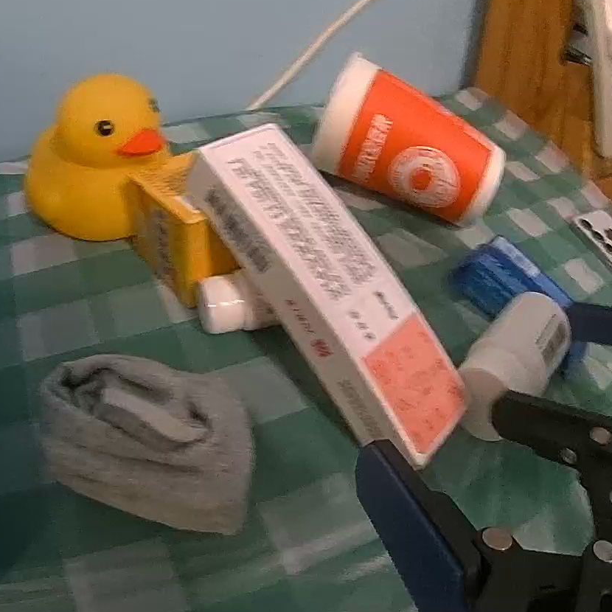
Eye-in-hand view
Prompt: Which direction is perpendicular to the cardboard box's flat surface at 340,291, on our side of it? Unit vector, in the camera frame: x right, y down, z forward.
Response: x=0.45, y=-0.33, z=-0.83

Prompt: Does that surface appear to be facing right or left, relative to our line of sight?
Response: Right

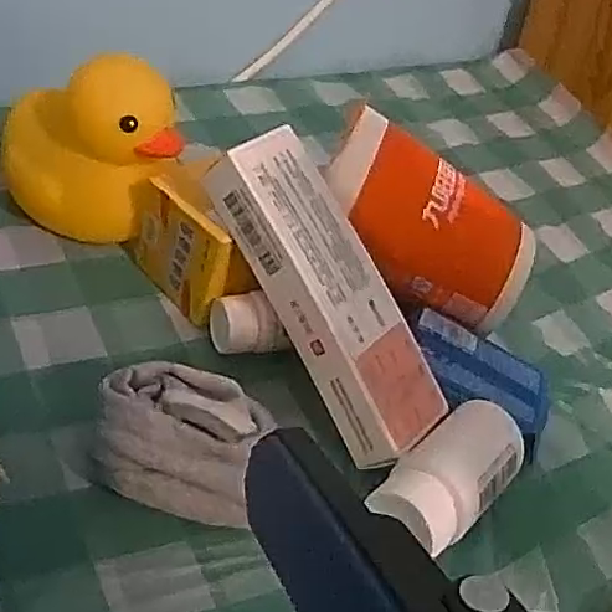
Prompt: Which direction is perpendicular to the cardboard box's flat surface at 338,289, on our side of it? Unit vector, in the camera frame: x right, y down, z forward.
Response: x=0.58, y=-0.32, z=-0.75

